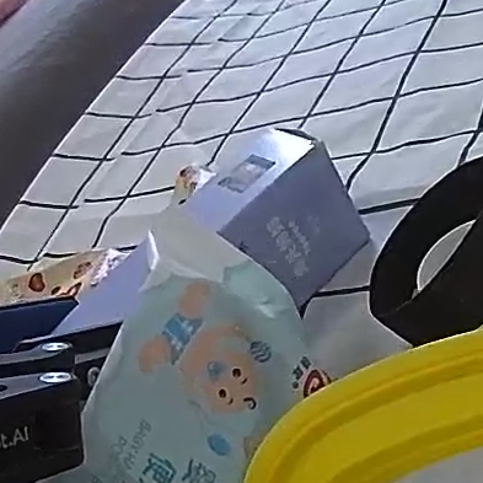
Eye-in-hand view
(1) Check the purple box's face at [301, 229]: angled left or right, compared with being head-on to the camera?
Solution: right
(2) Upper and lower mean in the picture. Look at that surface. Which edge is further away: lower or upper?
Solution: lower
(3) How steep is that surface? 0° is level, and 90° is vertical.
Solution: 85 deg
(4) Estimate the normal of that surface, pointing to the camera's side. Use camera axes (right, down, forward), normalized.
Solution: x=0.47, y=0.18, z=-0.86
